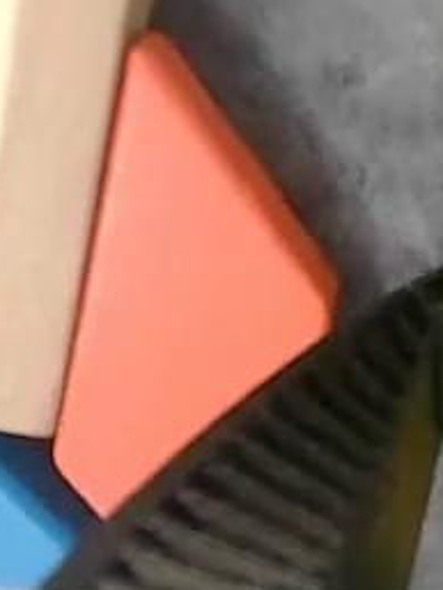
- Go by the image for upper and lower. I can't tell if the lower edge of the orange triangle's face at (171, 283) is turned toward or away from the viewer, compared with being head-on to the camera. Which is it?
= Away from the viewer.
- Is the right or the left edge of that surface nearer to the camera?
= The right edge.
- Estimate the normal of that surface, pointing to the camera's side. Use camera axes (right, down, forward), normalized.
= (-0.27, 0.44, -0.86)
